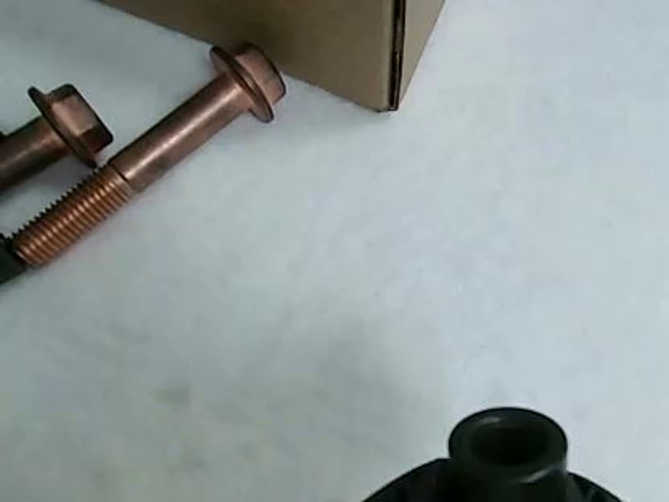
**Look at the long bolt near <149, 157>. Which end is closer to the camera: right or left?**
The left end.

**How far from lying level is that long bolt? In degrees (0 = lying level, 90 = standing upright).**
3°.

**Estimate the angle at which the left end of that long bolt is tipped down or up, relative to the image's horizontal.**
Down by 39°.

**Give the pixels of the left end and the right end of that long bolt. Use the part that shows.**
<20, 262> and <270, 60>

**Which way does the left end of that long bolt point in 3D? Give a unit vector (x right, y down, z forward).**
[-0.71, 0.67, -0.23]

